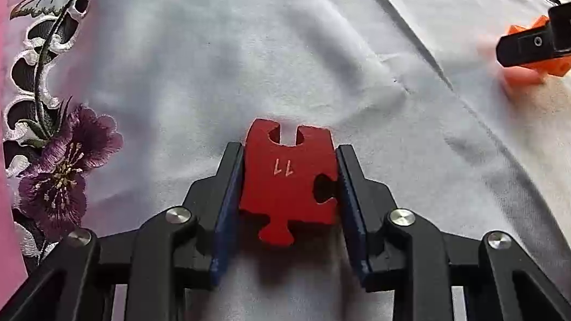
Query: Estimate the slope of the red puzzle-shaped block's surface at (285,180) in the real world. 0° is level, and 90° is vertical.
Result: 6 deg
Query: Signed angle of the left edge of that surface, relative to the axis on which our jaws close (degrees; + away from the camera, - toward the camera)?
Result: -3
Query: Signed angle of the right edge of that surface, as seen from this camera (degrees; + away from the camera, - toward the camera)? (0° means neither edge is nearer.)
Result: 4
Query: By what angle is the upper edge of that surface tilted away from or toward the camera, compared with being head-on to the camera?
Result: 27 deg away from the camera
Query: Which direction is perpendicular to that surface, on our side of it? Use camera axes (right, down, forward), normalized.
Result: x=0.06, y=-0.51, z=-0.86
